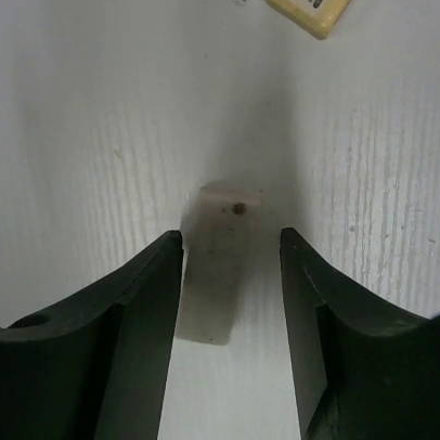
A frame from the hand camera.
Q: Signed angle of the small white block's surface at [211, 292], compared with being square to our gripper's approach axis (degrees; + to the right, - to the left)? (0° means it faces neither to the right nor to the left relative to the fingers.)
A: 4
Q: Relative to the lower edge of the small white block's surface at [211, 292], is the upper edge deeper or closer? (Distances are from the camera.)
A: Closer.
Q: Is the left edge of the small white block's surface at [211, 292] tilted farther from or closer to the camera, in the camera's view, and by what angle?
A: Farther by 1°.
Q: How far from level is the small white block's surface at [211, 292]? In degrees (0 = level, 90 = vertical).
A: 8°.
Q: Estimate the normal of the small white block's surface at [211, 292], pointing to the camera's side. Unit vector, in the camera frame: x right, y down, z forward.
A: x=0.00, y=0.24, z=-0.97
